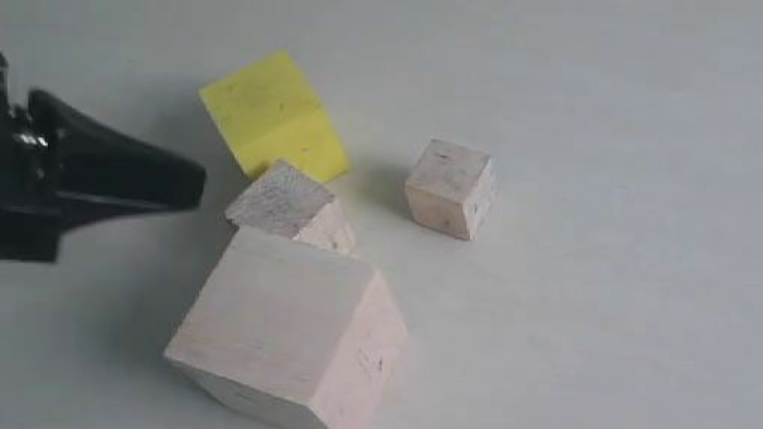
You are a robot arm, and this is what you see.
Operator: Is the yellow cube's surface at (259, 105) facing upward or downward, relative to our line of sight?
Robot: up
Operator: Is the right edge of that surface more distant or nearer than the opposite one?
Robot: nearer
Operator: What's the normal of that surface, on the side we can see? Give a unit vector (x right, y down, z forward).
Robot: x=-0.22, y=-0.57, z=-0.79
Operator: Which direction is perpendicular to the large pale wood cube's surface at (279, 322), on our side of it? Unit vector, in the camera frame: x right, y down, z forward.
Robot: x=-0.24, y=-0.52, z=-0.82
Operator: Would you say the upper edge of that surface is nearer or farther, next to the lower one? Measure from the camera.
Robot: farther
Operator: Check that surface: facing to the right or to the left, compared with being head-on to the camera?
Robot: left
